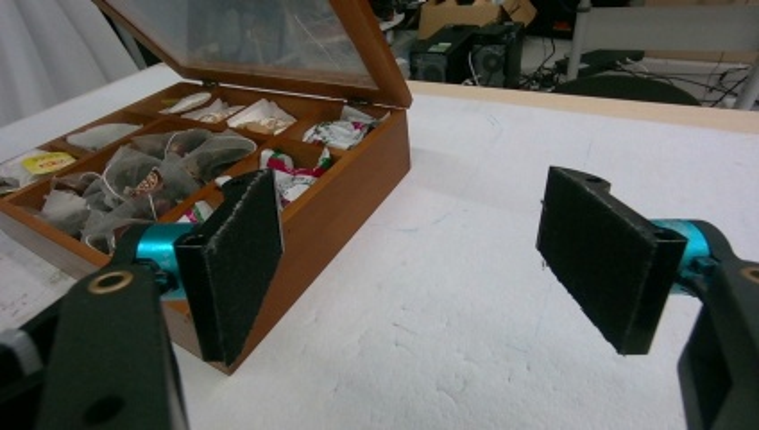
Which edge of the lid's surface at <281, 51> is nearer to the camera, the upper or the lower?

upper

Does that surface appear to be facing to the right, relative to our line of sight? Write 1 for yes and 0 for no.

0

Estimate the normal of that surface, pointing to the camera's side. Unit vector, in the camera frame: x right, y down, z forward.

[-0.40, 0.87, -0.29]

